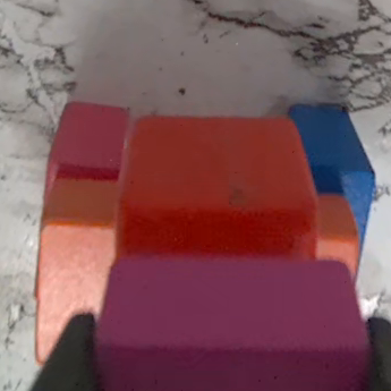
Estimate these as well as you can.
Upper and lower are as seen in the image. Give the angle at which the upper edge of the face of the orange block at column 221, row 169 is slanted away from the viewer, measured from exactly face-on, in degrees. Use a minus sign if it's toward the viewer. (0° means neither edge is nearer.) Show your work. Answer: Normal (right, down, forward): [0.00, -0.85, -0.53]
Result: 60
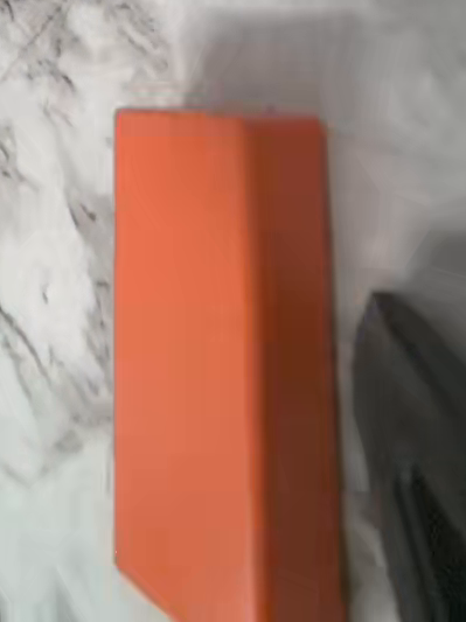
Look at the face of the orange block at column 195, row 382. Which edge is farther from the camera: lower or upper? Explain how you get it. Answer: Normal (right, down, forward): [-0.71, 0.17, -0.69]
Result: The lower edge
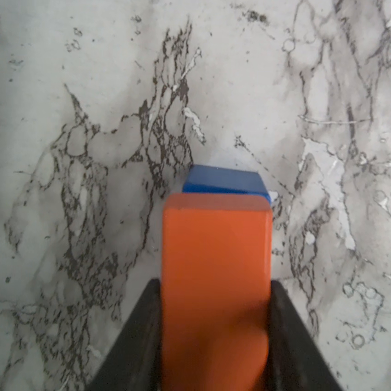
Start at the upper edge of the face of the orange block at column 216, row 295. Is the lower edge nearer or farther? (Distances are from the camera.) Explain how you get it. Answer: Normal (right, down, forward): [-0.04, 0.25, -0.97]
Result: Farther
